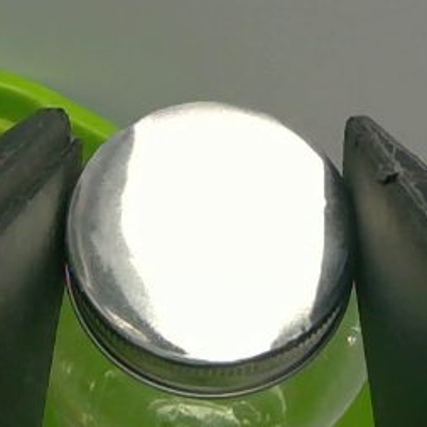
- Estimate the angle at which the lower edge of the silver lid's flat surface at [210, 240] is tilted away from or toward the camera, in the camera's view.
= 27 deg toward
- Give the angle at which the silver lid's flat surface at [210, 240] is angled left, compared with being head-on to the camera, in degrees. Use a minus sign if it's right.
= -2
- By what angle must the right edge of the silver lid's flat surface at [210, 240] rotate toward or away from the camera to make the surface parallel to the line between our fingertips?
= turn it 4 deg toward the camera
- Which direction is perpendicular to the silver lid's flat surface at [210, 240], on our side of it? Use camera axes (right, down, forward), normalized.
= [0.04, -0.48, -0.88]
